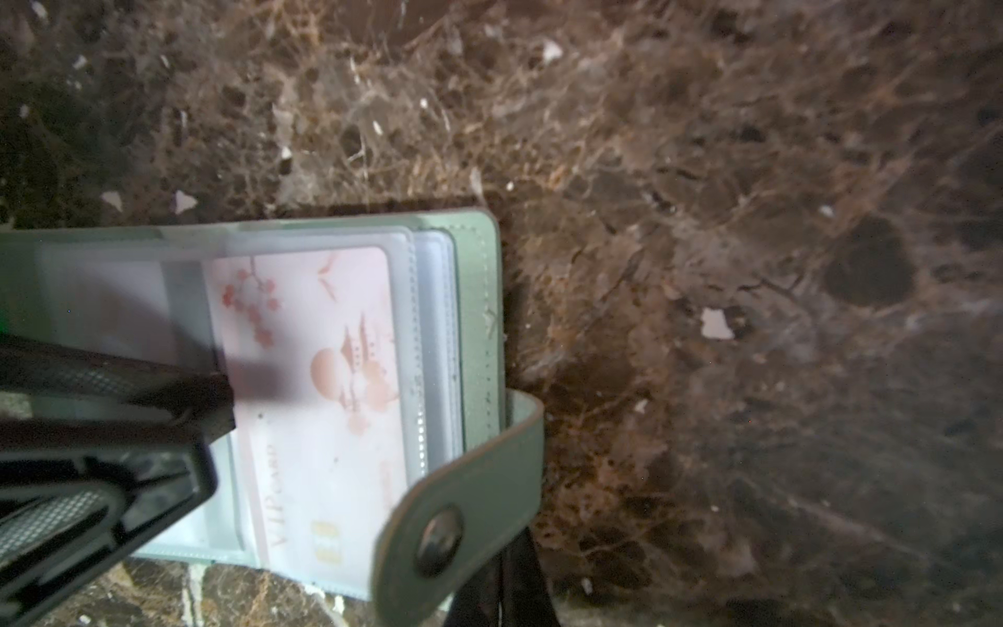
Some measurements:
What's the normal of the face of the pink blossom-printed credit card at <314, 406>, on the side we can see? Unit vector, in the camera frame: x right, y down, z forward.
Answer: x=-0.19, y=0.16, z=-0.97
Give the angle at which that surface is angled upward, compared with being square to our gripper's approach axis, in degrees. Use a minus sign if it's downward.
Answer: 16
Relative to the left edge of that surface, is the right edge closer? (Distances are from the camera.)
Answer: yes
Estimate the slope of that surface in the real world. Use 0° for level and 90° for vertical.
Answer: 2 degrees
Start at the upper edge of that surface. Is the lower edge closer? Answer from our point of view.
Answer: no
